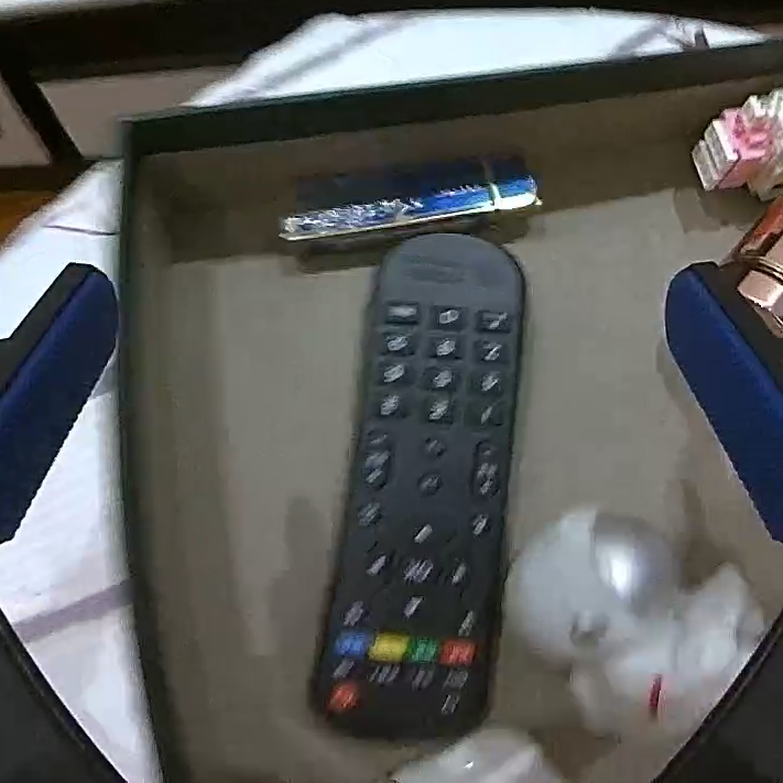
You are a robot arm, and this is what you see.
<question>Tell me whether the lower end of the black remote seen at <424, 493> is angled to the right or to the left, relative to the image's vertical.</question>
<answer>Left.</answer>
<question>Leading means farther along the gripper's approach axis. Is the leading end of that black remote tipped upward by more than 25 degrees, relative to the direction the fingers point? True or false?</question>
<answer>True.</answer>
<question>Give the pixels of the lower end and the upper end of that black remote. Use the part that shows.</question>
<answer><377, 741> and <461, 234></answer>
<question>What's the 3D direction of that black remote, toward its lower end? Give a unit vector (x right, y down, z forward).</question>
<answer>(-0.16, 0.98, -0.13)</answer>
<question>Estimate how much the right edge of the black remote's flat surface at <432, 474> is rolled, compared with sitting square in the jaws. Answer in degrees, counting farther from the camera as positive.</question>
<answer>0</answer>
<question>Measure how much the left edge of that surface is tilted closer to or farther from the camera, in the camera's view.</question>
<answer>Closer by 5 degrees.</answer>
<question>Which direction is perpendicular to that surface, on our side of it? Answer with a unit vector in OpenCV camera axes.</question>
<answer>(0.02, -0.13, -0.99)</answer>
